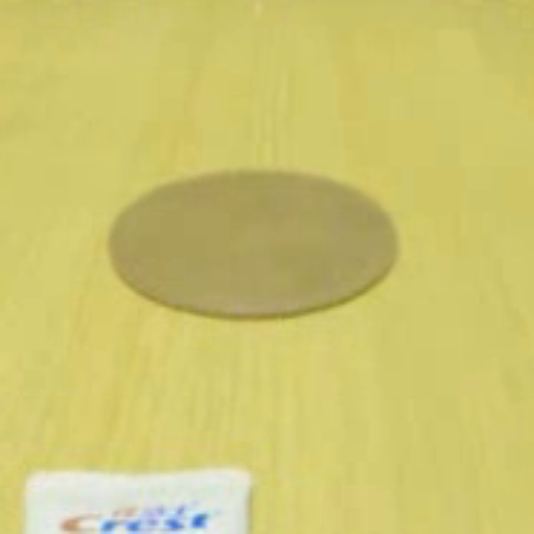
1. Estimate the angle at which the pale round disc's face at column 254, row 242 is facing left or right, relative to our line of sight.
0 degrees
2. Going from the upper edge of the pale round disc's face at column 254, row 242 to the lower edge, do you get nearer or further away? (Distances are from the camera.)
nearer
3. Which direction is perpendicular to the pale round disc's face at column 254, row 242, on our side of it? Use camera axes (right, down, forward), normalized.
[0.01, -0.83, -0.56]
